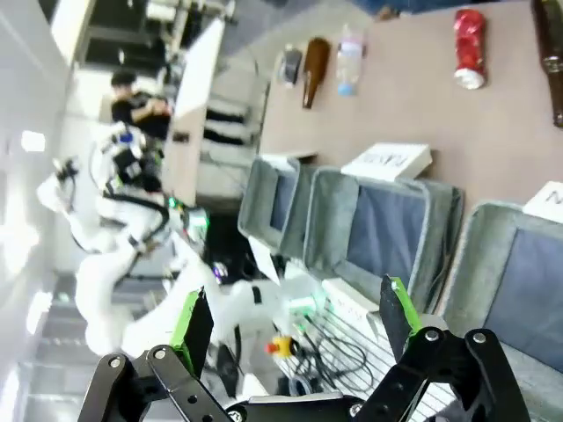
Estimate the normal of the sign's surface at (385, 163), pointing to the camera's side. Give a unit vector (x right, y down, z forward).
[-0.47, -0.77, -0.43]
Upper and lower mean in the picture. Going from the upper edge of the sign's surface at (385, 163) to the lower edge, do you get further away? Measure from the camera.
no
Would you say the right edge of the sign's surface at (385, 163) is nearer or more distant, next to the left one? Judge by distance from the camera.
nearer
